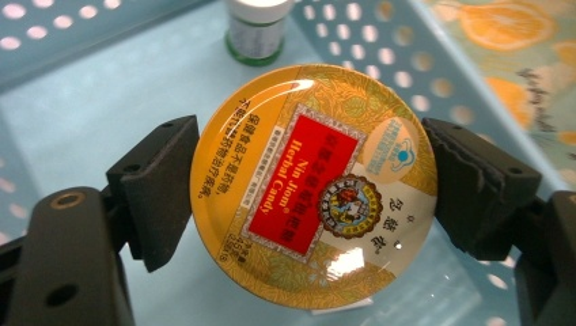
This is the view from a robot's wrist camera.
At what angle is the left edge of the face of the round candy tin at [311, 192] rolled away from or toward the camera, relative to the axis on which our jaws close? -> 0°
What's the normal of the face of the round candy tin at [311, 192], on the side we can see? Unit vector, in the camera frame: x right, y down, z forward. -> (-0.01, 0.06, -1.00)
